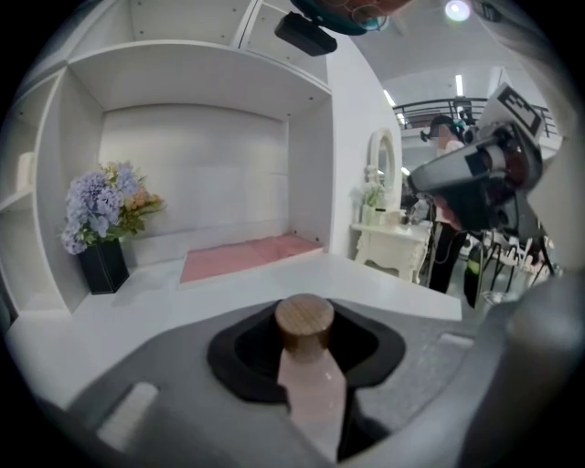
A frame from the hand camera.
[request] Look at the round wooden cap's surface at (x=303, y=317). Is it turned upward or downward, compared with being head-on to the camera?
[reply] Upward
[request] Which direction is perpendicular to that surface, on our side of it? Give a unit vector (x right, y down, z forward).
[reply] (-0.04, -0.92, -0.40)
